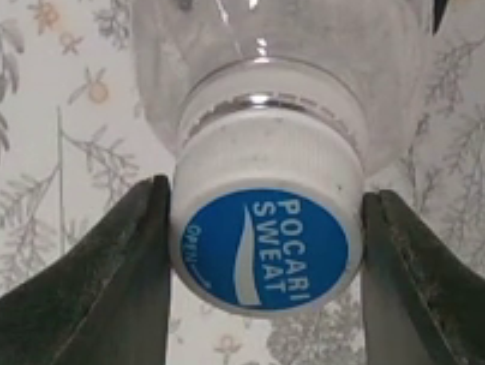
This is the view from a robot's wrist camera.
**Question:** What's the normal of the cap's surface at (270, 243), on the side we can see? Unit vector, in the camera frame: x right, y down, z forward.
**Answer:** x=-0.02, y=0.53, z=-0.85

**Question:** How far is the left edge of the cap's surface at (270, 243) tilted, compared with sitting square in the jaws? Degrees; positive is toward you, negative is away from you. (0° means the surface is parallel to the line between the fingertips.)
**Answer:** 1

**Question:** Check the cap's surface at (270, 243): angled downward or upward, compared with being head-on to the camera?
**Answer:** downward

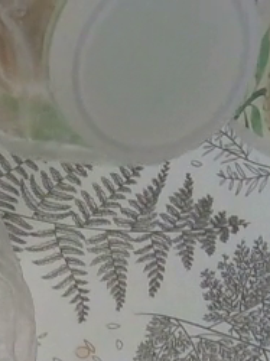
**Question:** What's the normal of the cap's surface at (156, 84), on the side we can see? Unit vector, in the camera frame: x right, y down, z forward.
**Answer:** x=0.26, y=0.29, z=-0.92

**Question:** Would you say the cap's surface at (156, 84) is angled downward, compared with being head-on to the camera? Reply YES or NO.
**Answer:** YES

